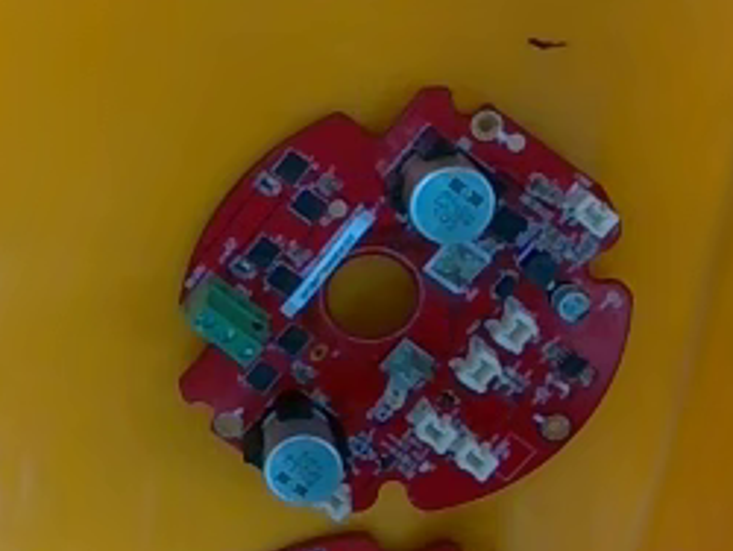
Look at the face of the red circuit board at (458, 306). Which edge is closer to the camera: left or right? left
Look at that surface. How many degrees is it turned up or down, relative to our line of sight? 23° down
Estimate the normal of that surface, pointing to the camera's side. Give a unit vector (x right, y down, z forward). x=0.15, y=0.36, z=-0.92
